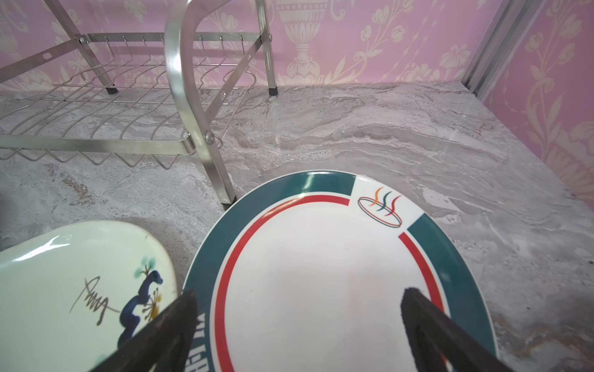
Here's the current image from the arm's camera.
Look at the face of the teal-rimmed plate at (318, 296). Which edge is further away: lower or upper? The upper edge
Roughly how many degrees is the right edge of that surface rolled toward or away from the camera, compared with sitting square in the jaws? Toward the camera by 2°
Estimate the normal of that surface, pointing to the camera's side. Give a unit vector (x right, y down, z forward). (-0.04, -0.67, -0.75)
